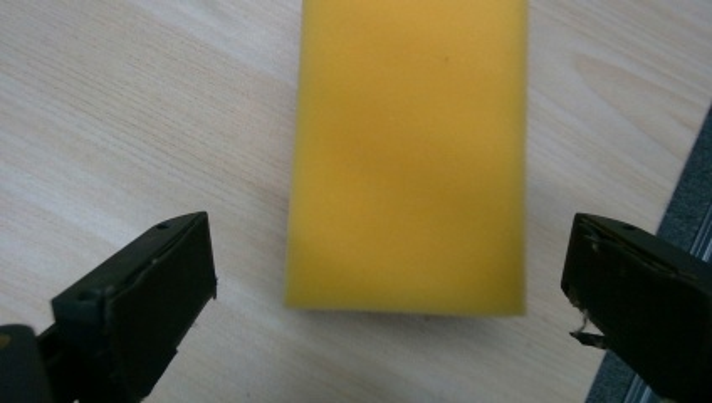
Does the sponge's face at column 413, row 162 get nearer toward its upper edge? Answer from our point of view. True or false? false
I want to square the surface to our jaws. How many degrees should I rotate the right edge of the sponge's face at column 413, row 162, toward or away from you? turn it toward me by 1°
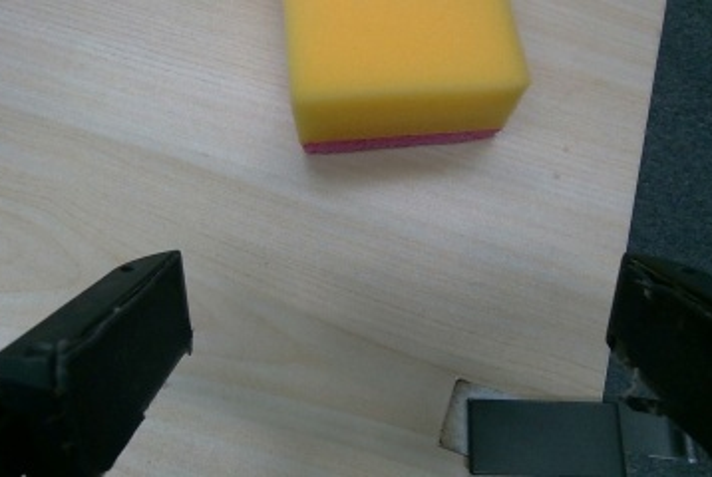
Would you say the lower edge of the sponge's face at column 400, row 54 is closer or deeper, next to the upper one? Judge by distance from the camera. closer
